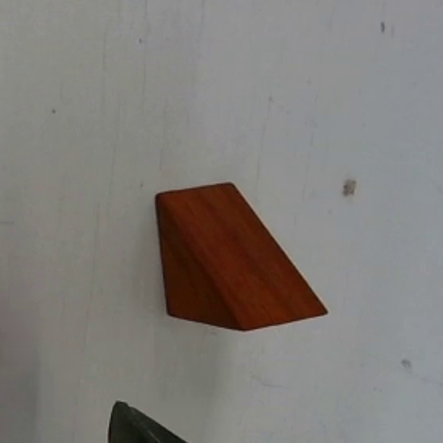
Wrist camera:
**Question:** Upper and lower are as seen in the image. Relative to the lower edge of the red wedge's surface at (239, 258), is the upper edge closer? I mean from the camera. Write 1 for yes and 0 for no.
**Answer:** 0

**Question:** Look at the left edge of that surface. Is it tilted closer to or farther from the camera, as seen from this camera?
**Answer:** closer

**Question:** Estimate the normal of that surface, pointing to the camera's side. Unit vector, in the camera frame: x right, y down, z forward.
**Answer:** [0.27, -0.71, -0.65]

